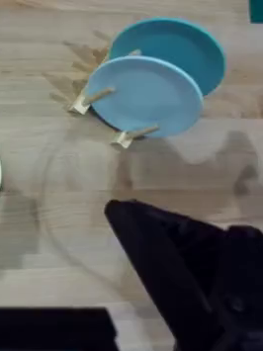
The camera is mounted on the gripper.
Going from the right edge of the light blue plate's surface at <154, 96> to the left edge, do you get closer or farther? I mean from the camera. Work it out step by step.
Normal (right, down, forward): [-0.36, 0.77, -0.53]
Result: farther

